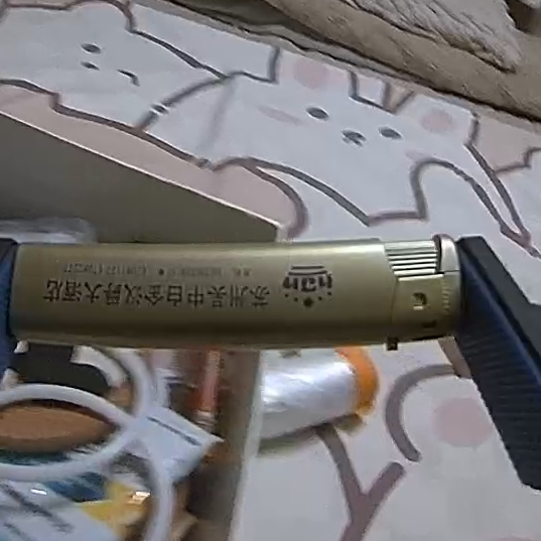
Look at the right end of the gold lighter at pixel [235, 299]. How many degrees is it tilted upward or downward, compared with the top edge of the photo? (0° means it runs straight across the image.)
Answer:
0°
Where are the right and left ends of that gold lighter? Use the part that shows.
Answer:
[460, 287] and [10, 291]
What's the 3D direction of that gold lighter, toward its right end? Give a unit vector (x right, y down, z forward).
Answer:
[1.00, -0.02, 0.02]
